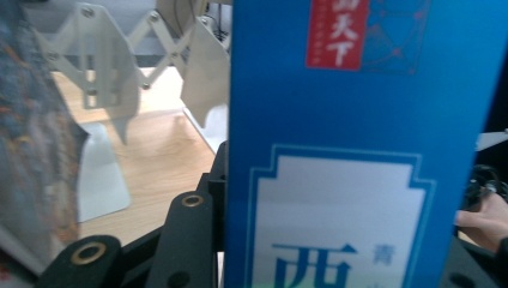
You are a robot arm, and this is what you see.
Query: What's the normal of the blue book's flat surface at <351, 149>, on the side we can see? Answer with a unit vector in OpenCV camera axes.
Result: (-0.12, 0.26, -0.96)
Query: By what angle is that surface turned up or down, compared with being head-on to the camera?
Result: down by 17°
